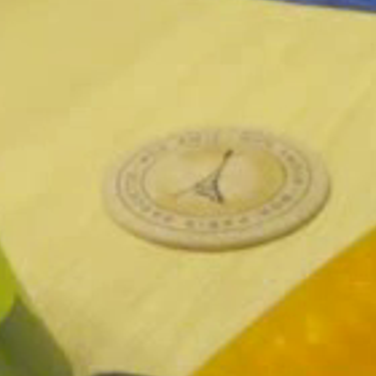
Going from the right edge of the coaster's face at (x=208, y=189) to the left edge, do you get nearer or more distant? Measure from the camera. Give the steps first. Normal (right, down, forward): [-0.16, -0.80, -0.58]
Result: more distant
